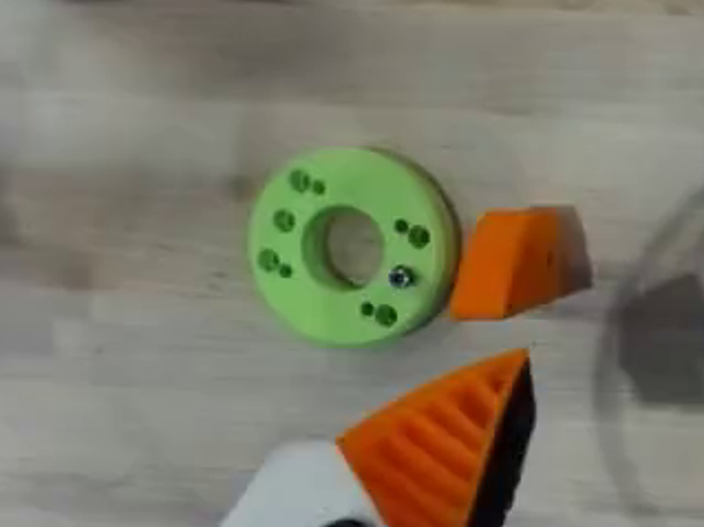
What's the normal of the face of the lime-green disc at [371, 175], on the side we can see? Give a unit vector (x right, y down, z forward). (-0.45, 0.05, -0.89)
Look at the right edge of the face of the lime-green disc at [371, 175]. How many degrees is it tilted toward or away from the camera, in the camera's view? 25° toward
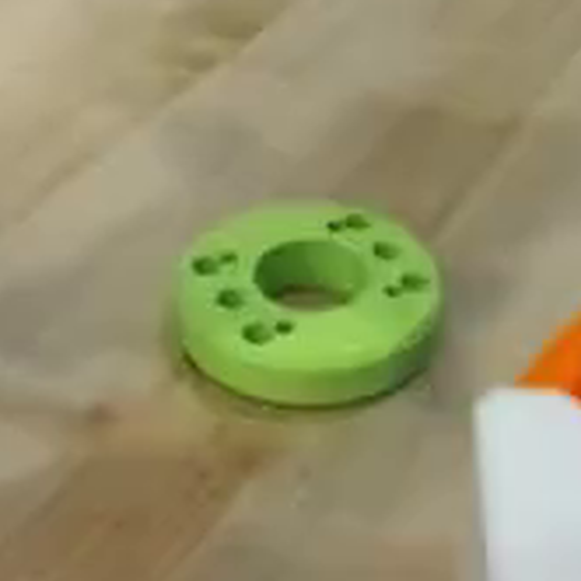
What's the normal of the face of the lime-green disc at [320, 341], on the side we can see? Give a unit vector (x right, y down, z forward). (0.02, -0.77, -0.64)
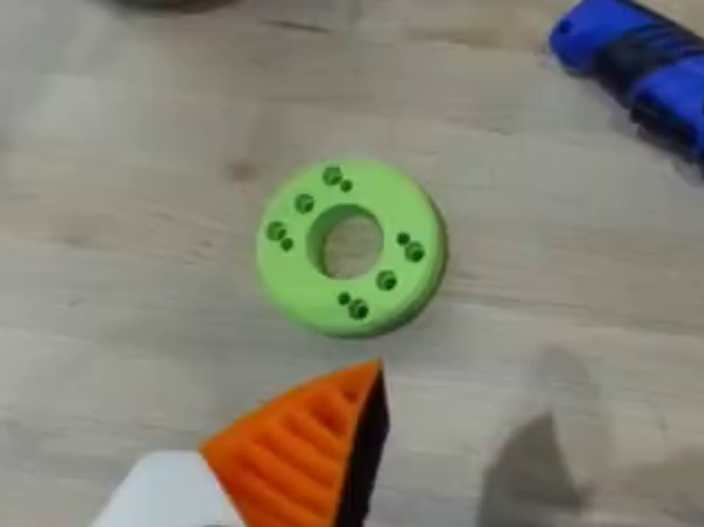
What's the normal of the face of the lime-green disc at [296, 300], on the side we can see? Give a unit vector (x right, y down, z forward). (-0.29, -0.25, -0.93)
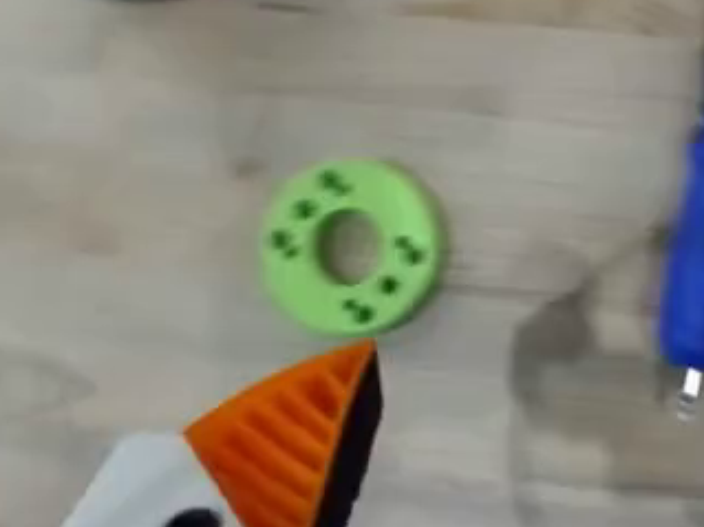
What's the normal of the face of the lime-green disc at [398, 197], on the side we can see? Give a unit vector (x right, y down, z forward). (-0.34, -0.03, -0.94)
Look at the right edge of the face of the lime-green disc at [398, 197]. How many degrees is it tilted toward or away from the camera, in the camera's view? 17° toward
